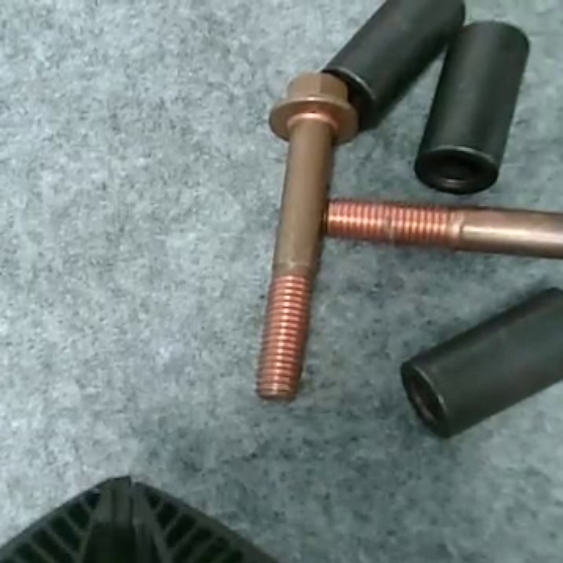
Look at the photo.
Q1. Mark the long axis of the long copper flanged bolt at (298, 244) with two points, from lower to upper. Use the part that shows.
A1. (276, 400) and (322, 73)

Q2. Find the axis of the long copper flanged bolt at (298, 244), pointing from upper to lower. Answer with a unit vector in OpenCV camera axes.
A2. (-0.13, 0.95, -0.30)

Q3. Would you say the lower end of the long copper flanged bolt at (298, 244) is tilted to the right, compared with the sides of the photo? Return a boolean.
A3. False

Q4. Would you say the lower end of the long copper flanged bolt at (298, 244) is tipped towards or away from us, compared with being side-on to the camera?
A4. Towards.

